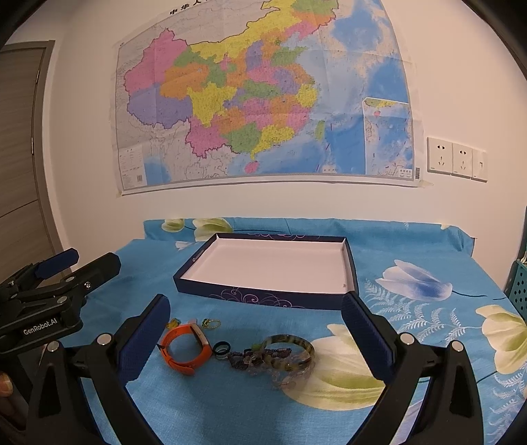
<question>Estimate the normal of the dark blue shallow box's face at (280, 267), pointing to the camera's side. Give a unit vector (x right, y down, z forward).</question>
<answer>x=-0.07, y=-0.92, z=-0.38</answer>
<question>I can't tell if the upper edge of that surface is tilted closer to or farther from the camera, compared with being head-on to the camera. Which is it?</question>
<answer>Farther.</answer>
